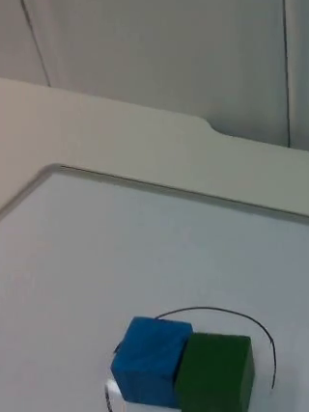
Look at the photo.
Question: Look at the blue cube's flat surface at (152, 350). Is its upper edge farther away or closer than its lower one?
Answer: farther away

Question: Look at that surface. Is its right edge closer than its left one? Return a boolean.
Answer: true

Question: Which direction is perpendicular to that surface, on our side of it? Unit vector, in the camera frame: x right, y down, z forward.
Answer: (-0.20, -0.75, -0.63)

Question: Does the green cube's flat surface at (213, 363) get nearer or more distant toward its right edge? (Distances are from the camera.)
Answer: nearer

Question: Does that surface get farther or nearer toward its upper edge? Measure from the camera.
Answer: farther

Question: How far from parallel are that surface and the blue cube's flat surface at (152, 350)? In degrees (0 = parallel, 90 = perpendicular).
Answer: 2°

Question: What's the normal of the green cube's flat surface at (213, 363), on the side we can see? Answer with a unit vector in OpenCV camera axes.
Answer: (-0.19, -0.73, -0.66)

